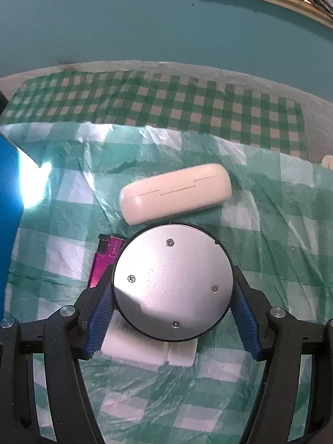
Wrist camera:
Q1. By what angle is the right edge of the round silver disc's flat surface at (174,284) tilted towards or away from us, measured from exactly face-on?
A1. 0°

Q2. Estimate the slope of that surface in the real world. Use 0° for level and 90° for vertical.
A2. 2°

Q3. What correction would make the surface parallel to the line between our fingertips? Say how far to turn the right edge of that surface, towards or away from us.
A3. turn it away from us by 1°

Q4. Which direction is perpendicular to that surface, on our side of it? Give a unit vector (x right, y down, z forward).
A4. (-0.04, -0.19, -0.98)

